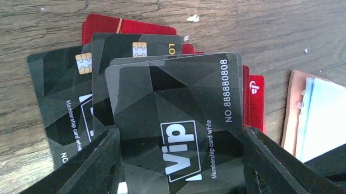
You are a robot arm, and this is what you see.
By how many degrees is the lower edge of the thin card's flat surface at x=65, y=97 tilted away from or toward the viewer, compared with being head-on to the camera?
Away from the viewer by 10 degrees

